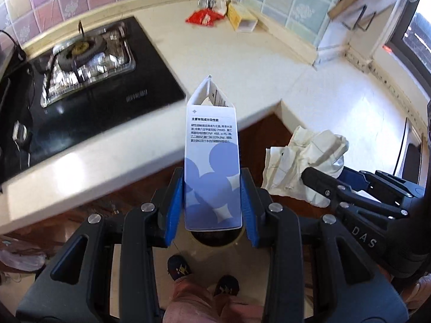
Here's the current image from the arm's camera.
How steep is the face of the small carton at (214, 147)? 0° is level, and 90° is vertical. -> 13 degrees
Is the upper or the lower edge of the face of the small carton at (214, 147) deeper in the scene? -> Upper
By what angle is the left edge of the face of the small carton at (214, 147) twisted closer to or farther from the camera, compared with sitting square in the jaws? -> 6 degrees closer
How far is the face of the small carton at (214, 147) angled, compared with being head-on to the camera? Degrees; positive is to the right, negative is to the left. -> 7
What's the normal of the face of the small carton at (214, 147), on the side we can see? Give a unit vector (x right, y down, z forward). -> (0.13, -0.18, -0.98)
